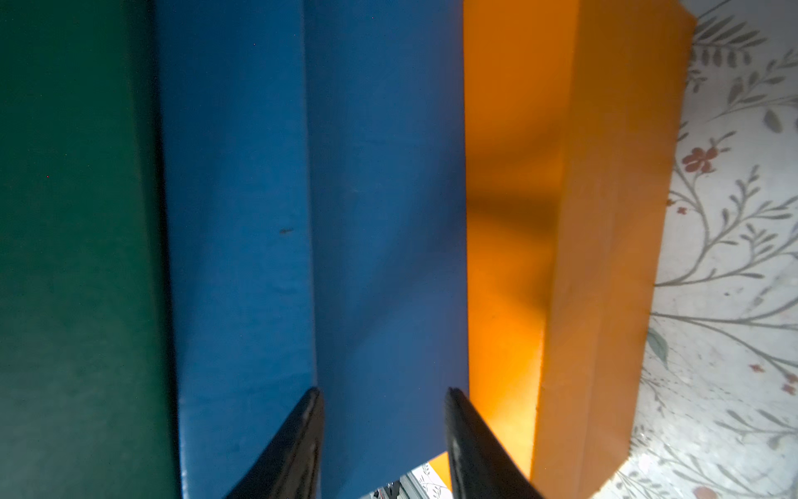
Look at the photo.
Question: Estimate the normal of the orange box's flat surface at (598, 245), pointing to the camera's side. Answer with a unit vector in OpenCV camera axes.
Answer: x=0.55, y=0.14, z=-0.83

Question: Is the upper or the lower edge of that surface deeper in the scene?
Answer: lower

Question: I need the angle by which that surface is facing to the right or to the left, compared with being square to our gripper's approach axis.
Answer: 32° right

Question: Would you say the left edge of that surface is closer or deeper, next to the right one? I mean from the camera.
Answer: closer

